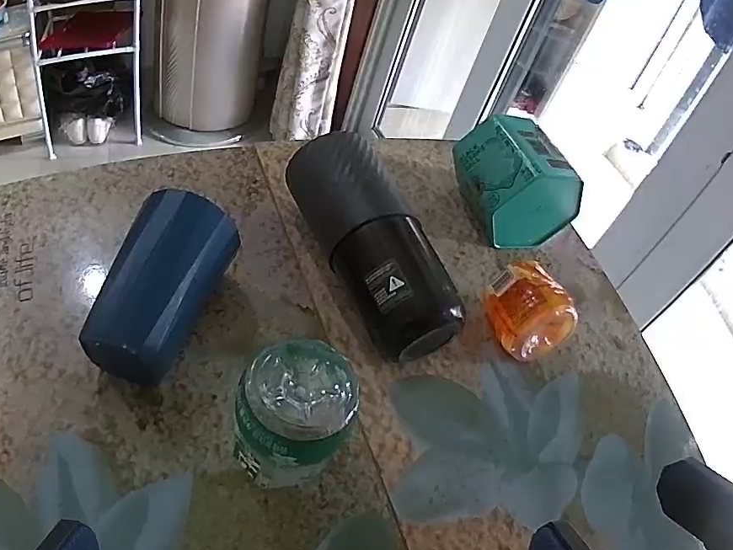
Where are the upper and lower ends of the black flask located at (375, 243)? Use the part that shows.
(317, 137) and (431, 351)
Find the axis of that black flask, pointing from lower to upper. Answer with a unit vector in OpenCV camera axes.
(-0.40, -0.81, 0.42)
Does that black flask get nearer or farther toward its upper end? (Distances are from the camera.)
farther
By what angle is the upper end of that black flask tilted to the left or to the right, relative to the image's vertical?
28 deg to the left
